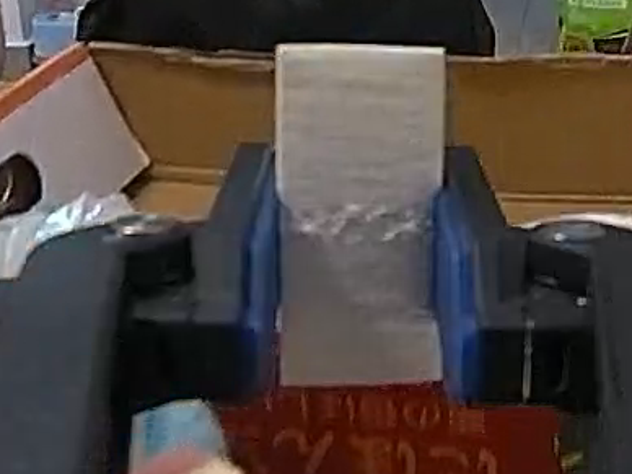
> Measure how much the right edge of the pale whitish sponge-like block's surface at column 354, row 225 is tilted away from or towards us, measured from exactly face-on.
1 degree towards.
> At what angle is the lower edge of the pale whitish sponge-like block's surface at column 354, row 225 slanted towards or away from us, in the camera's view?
6 degrees away.
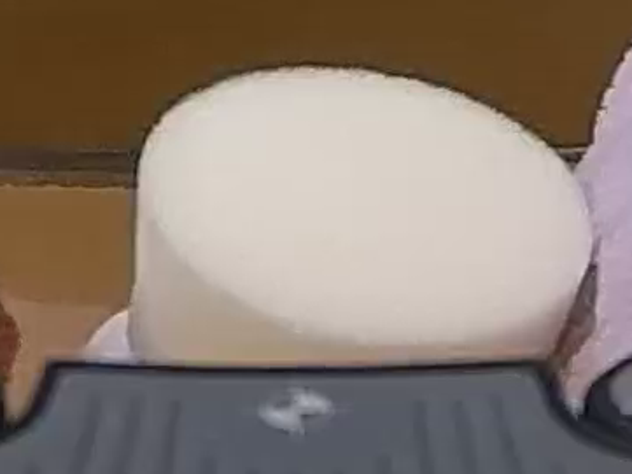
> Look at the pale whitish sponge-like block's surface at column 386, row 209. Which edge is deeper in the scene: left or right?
Right.
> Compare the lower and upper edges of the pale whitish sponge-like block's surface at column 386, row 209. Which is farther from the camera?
Upper.
